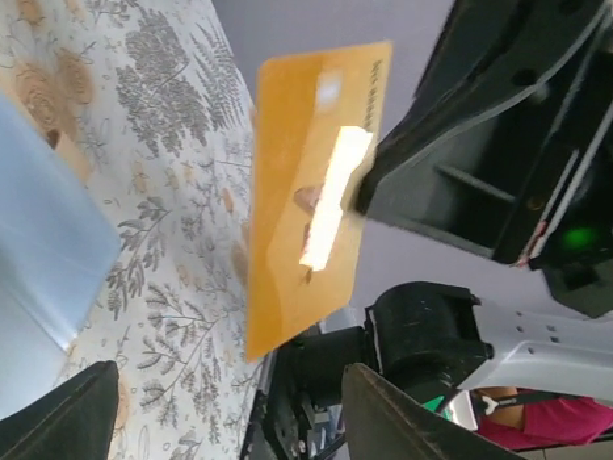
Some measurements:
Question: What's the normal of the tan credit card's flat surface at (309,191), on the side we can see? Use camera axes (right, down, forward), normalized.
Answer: (0.77, 0.29, -0.56)

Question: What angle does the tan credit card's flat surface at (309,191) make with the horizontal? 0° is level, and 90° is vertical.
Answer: 41°

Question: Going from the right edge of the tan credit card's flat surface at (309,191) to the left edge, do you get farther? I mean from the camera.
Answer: no

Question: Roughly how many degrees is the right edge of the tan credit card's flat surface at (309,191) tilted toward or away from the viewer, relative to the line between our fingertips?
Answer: 45° away from the viewer

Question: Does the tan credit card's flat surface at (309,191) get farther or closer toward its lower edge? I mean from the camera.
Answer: farther

